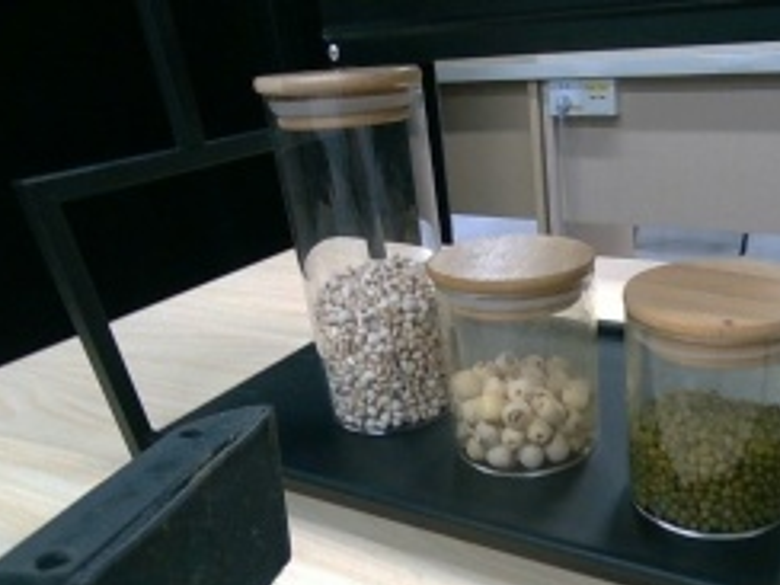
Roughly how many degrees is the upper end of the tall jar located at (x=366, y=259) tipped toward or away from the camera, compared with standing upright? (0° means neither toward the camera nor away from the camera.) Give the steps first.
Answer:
Ends: upper (x=342, y=69); lower (x=388, y=433)
Axis, lower to upper (right, down, forward): [-0.09, -0.94, -0.34]
Up: [-0.13, -0.94, -0.31]
Result: toward the camera by 2 deg
